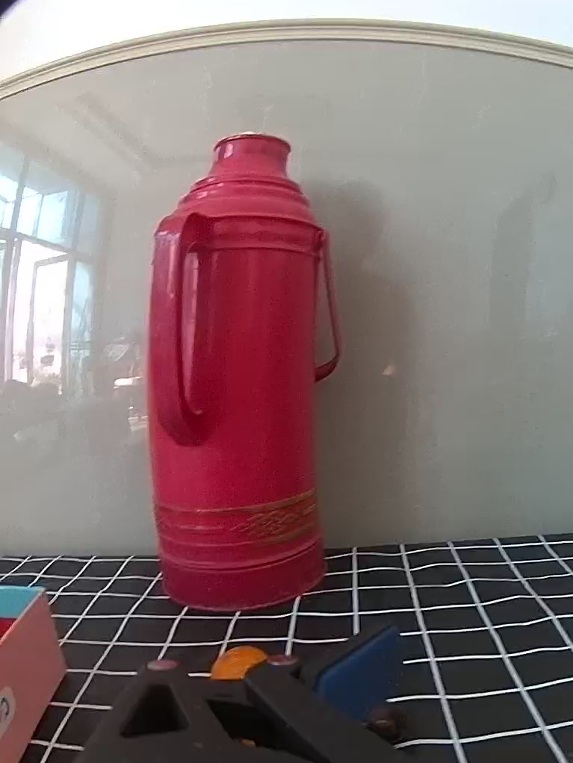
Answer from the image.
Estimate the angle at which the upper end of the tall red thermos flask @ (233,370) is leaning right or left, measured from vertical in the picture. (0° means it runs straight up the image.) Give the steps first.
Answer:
Ends: upper (266,134); lower (243,609)
Result: Right by 3 deg
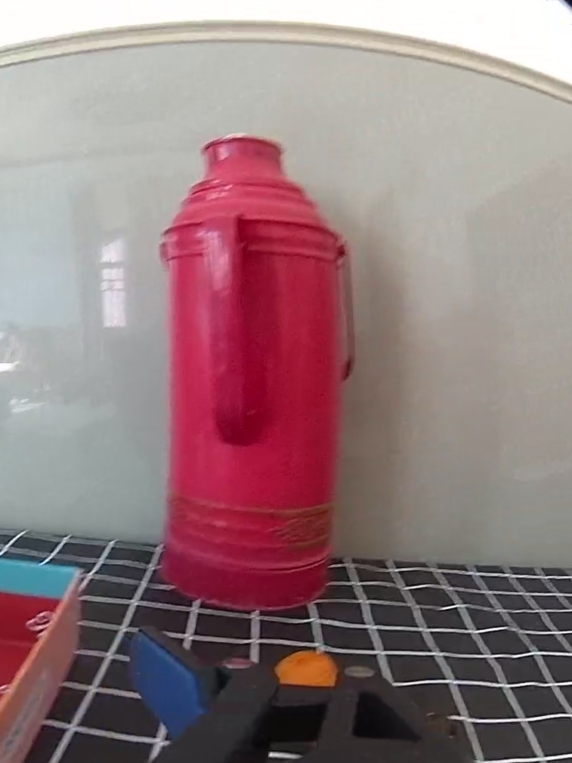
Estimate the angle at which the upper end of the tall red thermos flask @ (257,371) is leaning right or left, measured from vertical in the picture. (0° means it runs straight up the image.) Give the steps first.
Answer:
Ends: upper (247,135); lower (234,608)
Result: Right by 2 deg
